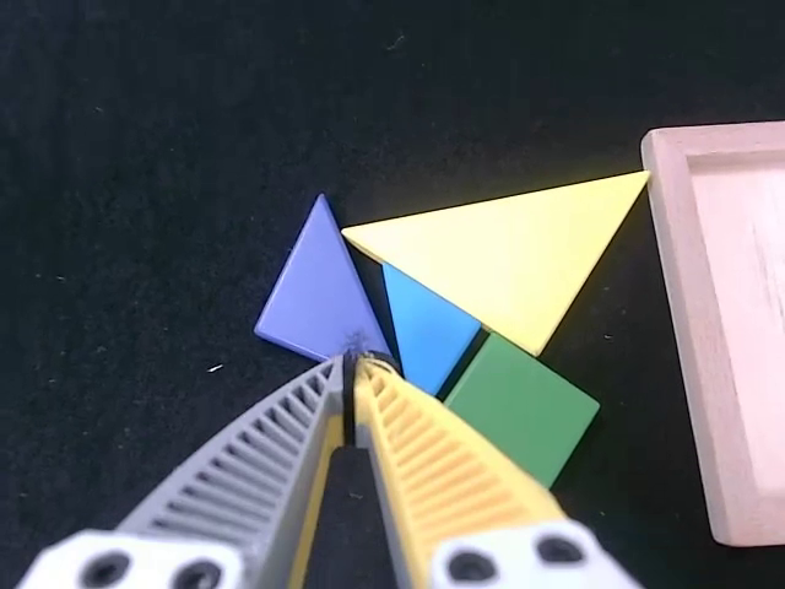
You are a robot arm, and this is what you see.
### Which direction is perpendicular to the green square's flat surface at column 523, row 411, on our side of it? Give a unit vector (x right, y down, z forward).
x=0.00, y=-0.21, z=-0.98

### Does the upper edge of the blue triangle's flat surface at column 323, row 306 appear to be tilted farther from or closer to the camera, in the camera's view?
farther from the camera

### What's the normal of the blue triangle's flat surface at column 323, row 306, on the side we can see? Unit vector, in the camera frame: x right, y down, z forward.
x=-0.06, y=-0.31, z=-0.95

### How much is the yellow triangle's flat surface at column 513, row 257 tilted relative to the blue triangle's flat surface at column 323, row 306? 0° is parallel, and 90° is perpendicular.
5 degrees

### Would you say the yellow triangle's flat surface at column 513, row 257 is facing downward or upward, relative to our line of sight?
upward

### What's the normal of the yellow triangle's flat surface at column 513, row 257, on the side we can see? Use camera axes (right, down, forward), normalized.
x=-0.01, y=-0.25, z=-0.97

